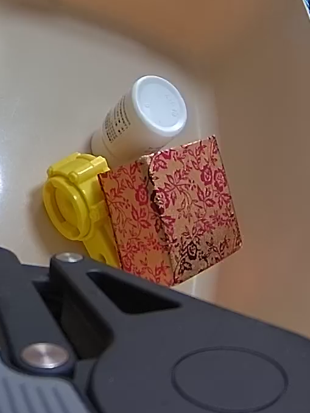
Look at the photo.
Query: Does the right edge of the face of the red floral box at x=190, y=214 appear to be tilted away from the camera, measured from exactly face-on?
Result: yes
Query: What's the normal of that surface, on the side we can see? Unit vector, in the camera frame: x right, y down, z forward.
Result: x=0.61, y=-0.17, z=-0.78
